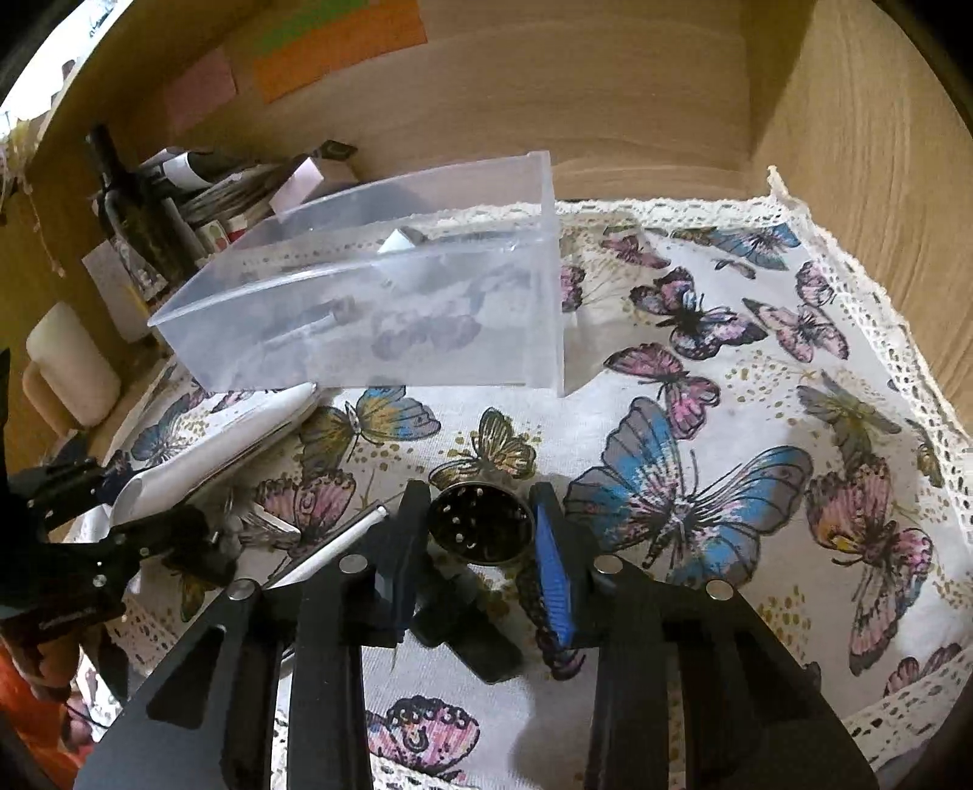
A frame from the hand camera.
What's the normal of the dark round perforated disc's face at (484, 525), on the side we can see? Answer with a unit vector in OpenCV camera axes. [-0.09, -0.04, -1.00]
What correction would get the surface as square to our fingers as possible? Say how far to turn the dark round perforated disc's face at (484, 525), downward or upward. turn it downward by 16 degrees
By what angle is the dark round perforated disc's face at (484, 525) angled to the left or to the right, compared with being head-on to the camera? to the left by 6 degrees
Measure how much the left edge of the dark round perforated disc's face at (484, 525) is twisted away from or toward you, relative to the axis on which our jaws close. away from me by 7 degrees
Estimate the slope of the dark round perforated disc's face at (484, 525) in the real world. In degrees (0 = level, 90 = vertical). 40 degrees
